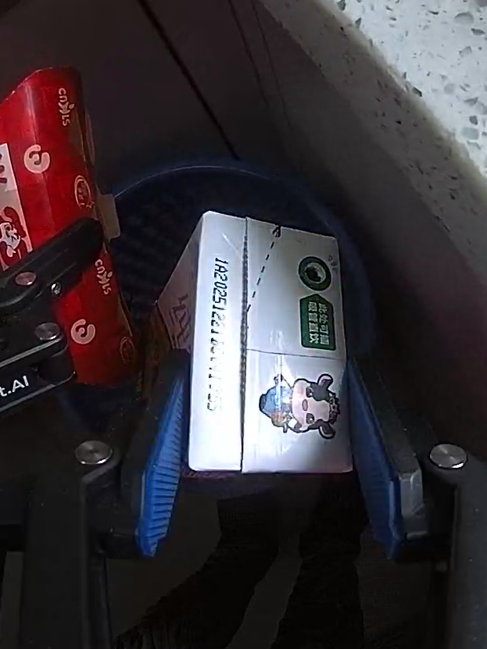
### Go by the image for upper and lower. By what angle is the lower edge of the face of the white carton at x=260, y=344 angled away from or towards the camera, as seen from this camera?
towards by 17 degrees

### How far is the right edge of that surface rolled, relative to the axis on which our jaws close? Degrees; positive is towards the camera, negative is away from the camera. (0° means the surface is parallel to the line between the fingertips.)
-17

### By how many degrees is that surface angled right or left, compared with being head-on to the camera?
right by 17 degrees

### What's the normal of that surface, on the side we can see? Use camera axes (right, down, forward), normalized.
(0.26, -0.32, -0.91)

